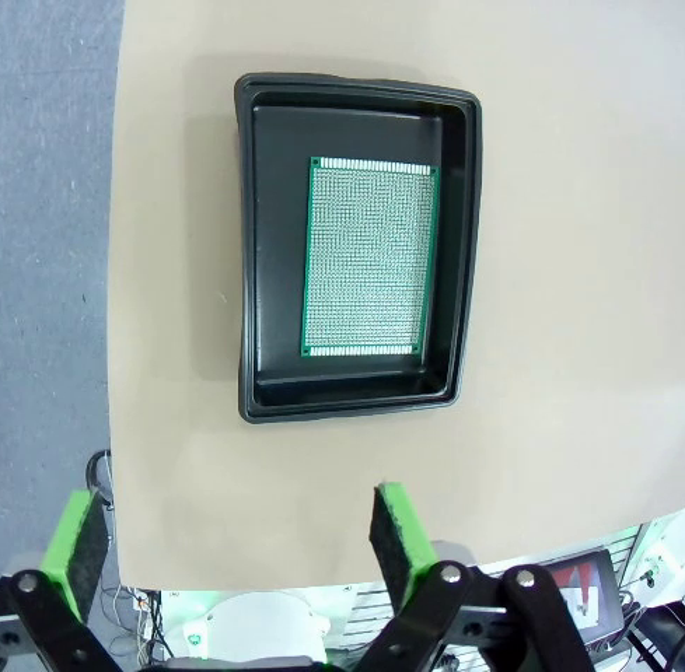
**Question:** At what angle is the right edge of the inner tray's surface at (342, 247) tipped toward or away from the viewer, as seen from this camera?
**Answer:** away from the viewer by 17°

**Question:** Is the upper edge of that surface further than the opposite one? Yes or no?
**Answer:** no

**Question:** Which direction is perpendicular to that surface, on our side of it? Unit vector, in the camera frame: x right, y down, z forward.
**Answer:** x=0.29, y=0.34, z=-0.90

